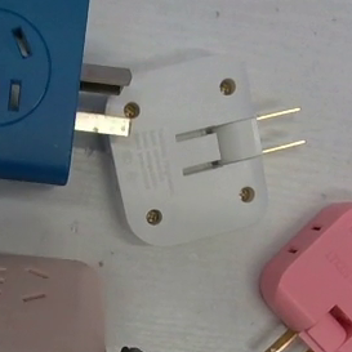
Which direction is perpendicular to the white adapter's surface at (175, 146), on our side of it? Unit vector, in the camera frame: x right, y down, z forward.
x=0.28, y=-0.03, z=-0.96
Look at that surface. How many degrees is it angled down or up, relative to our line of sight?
Up by 5 deg
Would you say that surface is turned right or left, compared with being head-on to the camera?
Right
